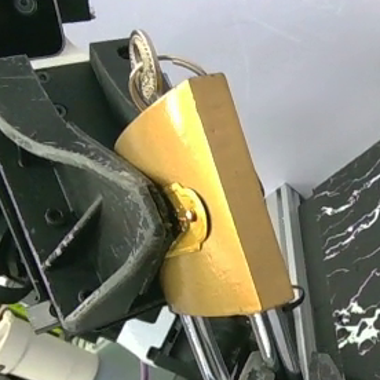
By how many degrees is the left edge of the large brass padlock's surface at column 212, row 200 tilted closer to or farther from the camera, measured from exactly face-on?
61 deg farther from the camera.
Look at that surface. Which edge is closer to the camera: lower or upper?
The upper edge.
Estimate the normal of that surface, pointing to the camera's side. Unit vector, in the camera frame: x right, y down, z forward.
x=-0.86, y=0.25, z=-0.44
